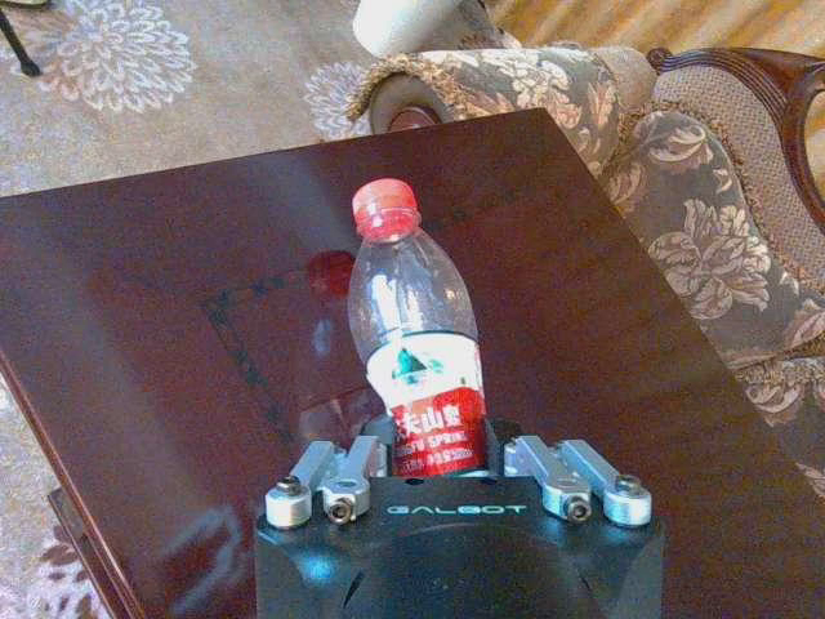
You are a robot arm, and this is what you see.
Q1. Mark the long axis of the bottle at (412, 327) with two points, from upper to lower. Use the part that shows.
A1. (375, 181) and (451, 475)

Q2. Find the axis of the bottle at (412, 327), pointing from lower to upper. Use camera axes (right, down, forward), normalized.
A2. x=-0.23, y=-0.85, z=0.47

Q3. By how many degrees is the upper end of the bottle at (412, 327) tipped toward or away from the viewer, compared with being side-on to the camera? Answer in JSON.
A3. {"direction": "away", "degrees": 28}

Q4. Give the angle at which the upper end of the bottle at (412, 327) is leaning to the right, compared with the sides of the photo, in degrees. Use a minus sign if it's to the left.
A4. -15

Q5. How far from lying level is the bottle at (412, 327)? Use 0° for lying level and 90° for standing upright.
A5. 5 degrees.

